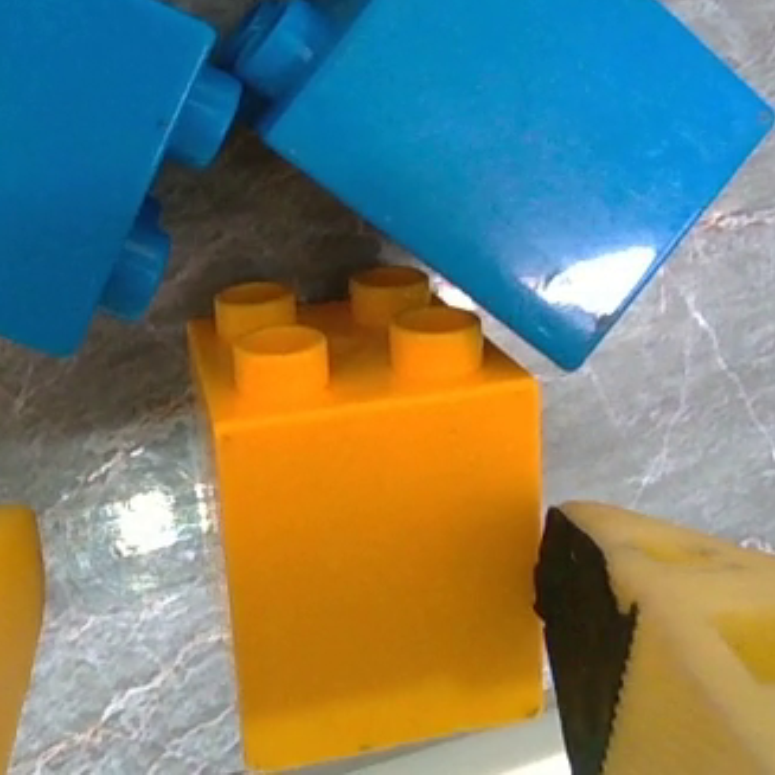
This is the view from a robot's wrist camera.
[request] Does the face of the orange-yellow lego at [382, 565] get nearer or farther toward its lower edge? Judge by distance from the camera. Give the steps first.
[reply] Normal (right, down, forward): x=0.25, y=0.36, z=-0.90
Result: Farther.
